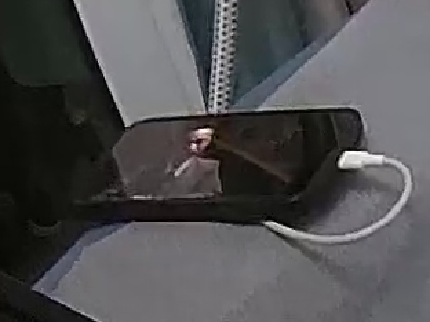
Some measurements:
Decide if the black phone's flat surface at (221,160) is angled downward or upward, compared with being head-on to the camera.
Up
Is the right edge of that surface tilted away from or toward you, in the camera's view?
Toward
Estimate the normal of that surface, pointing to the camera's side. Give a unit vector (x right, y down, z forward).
(-0.35, -0.81, -0.47)
